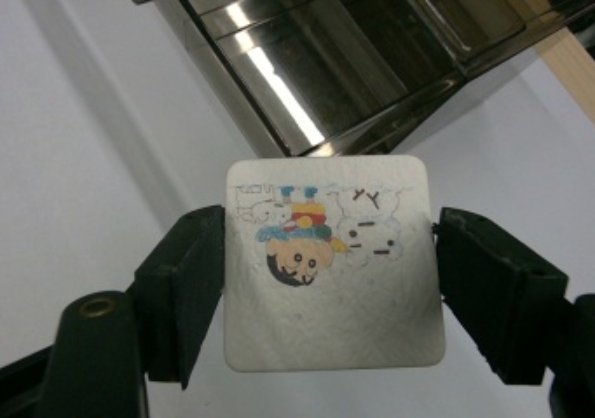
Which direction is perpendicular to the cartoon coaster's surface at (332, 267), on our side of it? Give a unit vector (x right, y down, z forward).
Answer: (0.00, -0.18, -0.98)
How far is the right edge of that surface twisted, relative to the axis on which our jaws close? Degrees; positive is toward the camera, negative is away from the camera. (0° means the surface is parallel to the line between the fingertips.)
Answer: 1
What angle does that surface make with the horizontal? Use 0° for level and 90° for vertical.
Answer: 15 degrees
